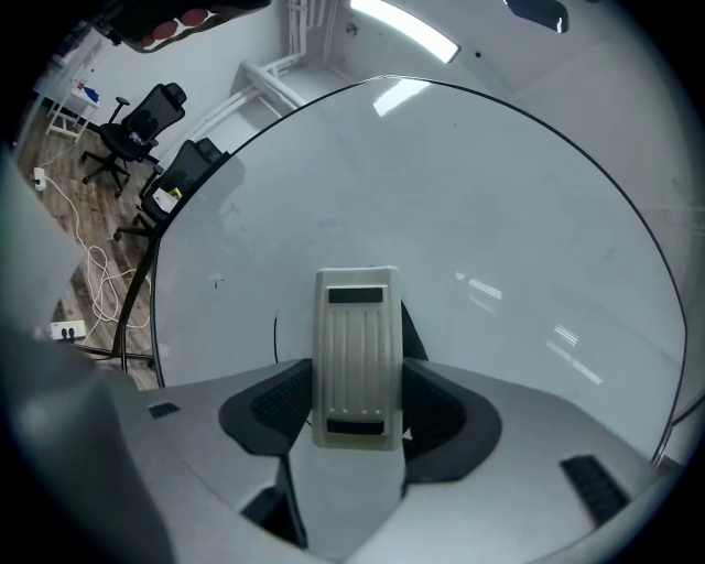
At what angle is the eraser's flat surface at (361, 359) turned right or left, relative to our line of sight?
Left by 6°.
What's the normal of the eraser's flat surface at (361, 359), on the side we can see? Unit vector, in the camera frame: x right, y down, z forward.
x=-0.16, y=-0.26, z=-0.95
